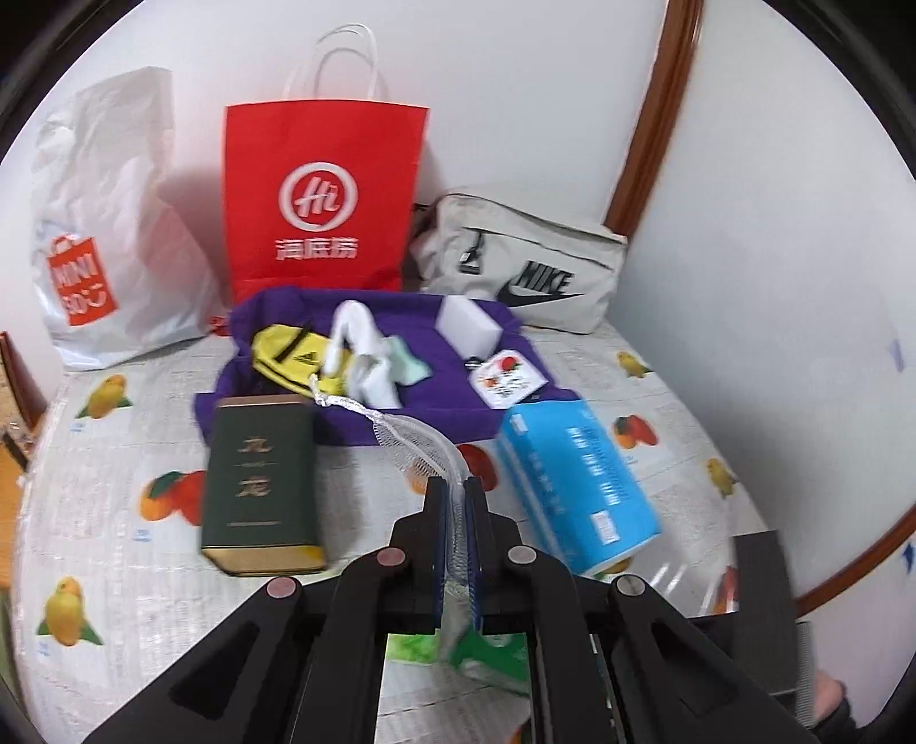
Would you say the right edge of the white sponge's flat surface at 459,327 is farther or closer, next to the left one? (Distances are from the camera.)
Closer.
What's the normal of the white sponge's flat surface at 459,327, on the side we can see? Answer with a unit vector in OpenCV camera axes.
x=-0.77, y=0.11, z=-0.62
